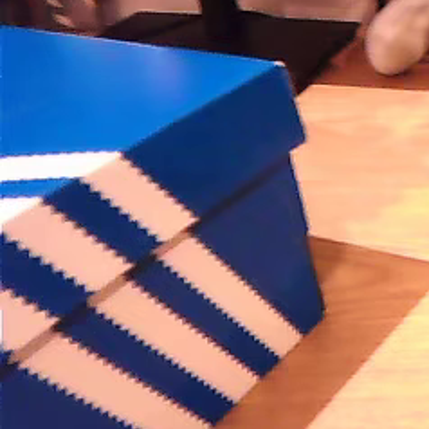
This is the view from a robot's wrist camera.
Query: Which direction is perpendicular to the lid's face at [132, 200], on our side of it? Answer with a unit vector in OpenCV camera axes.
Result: [0.72, 0.17, -0.67]
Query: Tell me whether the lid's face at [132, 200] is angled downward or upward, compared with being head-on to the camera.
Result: downward
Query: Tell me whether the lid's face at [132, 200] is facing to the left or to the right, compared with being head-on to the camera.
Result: to the right
